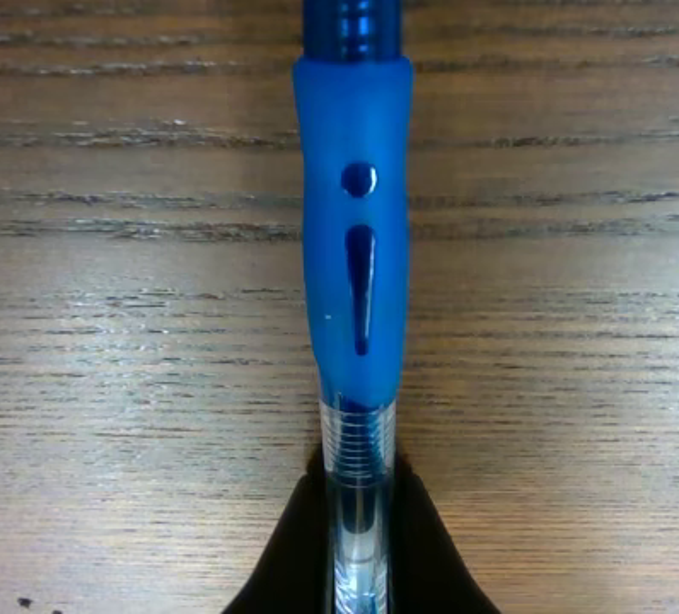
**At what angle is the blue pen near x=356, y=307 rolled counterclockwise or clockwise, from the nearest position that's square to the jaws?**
CCW by 1°

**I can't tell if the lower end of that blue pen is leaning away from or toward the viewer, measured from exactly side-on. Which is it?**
away

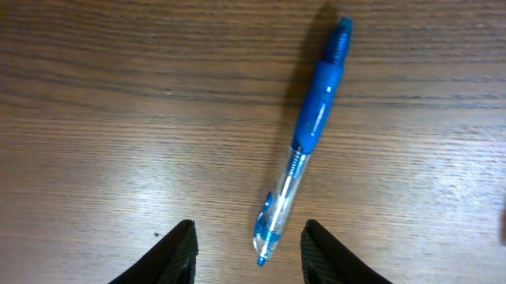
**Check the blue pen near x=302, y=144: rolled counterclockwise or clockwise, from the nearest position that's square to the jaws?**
CW

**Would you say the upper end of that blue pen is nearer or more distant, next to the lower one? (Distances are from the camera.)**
nearer

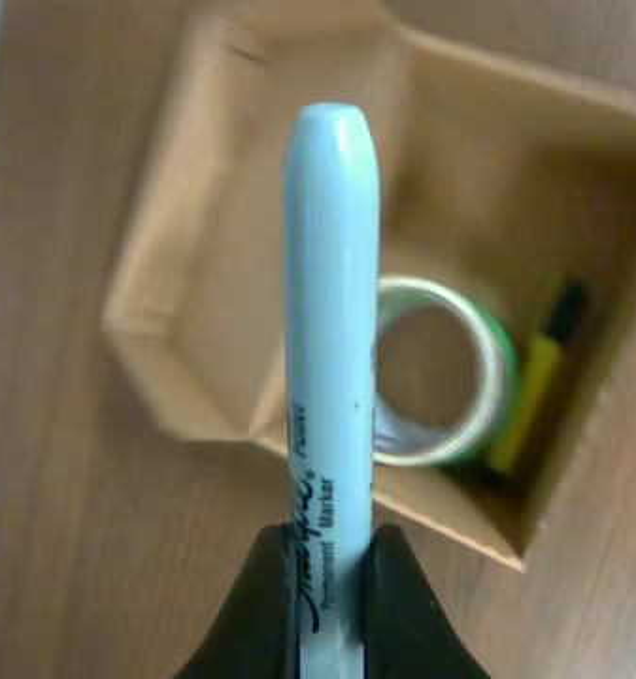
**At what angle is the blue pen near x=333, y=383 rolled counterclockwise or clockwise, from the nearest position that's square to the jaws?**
CW by 1°

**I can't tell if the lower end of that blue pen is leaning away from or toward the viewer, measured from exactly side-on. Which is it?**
away

